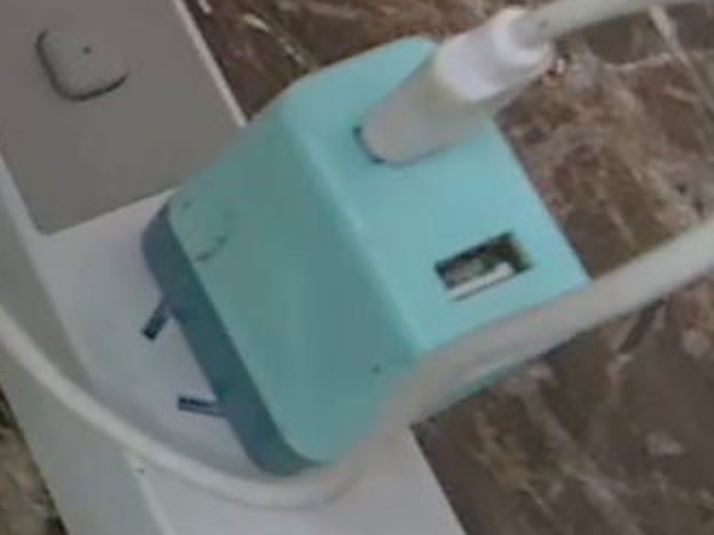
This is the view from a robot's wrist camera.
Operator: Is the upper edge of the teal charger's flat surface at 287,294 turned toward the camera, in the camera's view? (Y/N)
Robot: Y
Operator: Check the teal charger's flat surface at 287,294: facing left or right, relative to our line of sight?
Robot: Left
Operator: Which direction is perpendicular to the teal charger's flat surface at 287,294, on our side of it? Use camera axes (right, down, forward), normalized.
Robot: x=-0.72, y=0.31, z=-0.63
